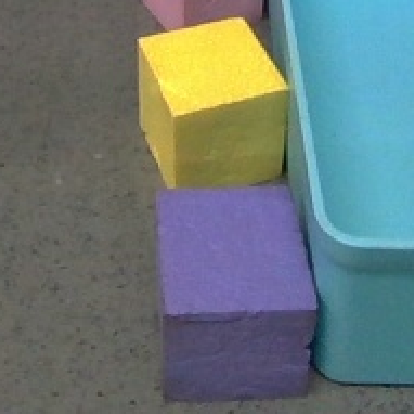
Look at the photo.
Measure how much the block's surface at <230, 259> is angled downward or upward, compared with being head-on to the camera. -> Upward by 37 degrees
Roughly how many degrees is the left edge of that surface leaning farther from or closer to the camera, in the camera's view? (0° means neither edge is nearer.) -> Closer to the camera by 3 degrees
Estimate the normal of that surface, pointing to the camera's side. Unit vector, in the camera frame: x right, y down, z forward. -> (0.03, -0.64, -0.77)
